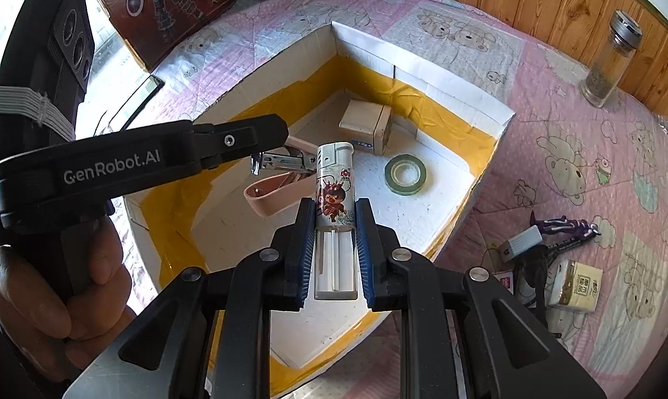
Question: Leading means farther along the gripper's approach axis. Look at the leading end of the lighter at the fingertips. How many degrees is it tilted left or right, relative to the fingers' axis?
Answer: 0 deg

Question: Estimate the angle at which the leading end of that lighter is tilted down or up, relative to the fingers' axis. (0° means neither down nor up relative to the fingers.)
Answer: up by 36 deg

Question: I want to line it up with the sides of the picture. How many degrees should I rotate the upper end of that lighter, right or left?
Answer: 0 deg

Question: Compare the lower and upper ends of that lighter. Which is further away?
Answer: upper

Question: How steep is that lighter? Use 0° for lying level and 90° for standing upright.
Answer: 5 deg

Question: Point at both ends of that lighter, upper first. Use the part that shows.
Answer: 334,142 and 335,299

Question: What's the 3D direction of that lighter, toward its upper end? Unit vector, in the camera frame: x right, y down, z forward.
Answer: (0.00, -0.90, 0.43)

